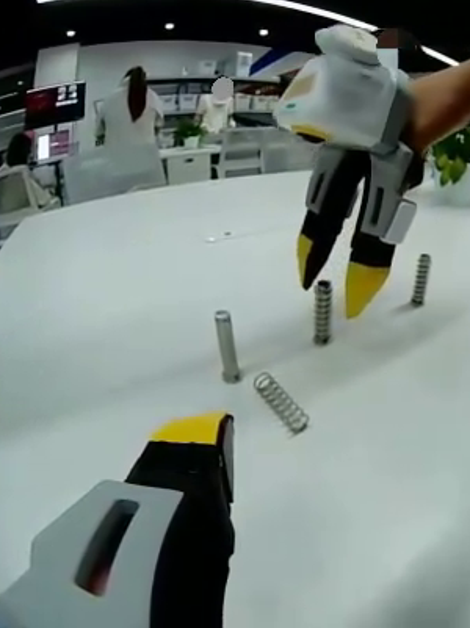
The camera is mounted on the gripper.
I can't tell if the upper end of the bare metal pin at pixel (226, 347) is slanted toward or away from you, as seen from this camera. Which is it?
Toward me
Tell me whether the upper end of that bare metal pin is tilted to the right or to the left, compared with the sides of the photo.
To the left
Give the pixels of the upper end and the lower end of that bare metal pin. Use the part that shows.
(221, 310) and (233, 383)
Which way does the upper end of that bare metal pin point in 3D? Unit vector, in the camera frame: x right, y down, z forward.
[-0.08, -0.84, -0.53]
